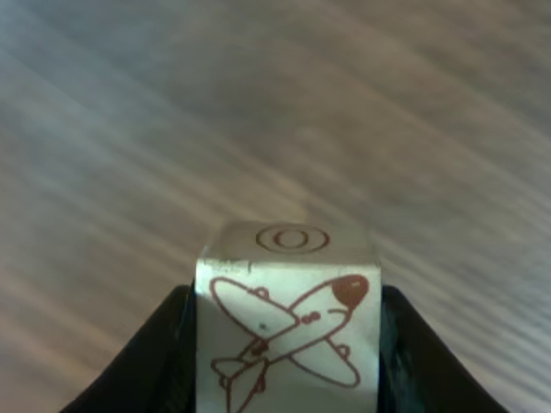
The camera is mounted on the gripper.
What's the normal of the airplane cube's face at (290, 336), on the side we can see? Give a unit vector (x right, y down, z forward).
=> (-0.07, 0.22, -0.97)
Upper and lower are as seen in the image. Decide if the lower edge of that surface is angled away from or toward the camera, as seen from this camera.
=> away
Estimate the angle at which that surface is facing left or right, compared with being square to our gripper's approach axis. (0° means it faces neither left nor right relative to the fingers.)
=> 2° left
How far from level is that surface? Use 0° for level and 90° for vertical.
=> 23°
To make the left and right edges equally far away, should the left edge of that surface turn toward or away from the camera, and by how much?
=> turn it 3° toward the camera
